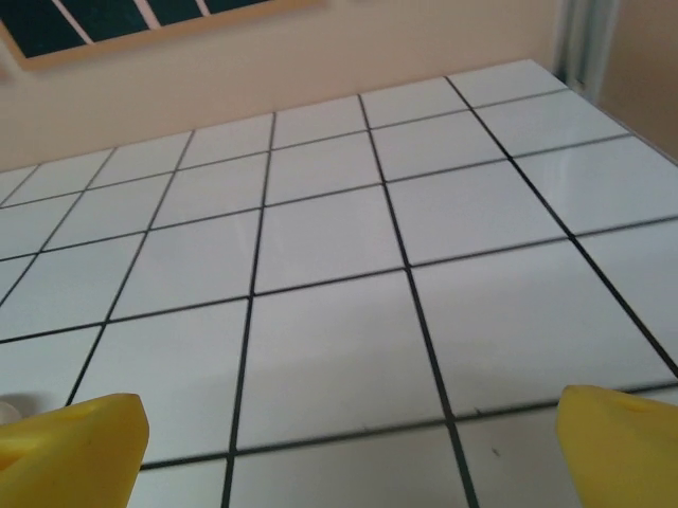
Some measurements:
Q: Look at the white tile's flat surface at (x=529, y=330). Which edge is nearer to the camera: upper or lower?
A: the lower edge
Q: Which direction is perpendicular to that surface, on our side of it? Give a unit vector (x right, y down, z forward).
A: [-0.19, -0.74, -0.65]
